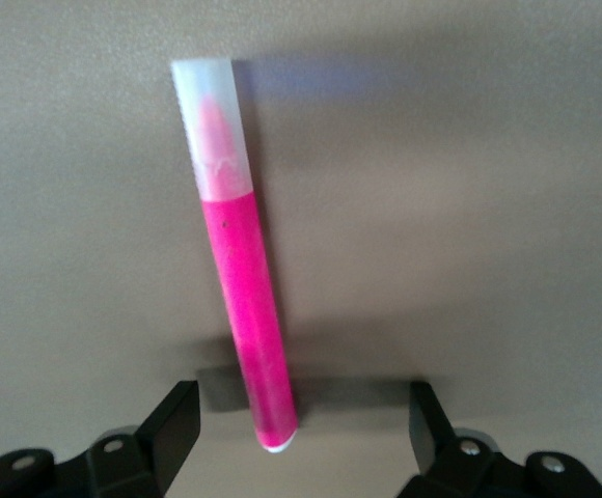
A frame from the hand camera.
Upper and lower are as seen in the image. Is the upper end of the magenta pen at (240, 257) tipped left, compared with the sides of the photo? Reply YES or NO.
YES

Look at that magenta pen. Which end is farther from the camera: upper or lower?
The lower end.

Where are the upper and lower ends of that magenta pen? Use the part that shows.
(195, 58) and (284, 449)

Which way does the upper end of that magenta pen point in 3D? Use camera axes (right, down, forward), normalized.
(-0.16, -0.93, -0.33)

